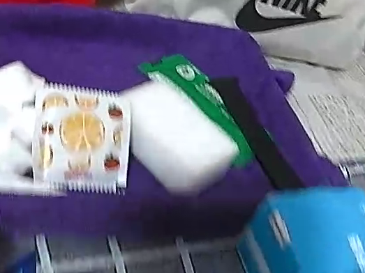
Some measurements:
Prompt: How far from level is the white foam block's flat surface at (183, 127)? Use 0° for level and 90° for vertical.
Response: 3°

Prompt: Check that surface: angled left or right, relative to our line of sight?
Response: Right

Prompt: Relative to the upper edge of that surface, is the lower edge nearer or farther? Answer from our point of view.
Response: Nearer

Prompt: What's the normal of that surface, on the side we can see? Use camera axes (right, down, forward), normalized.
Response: (0.30, -0.64, -0.70)

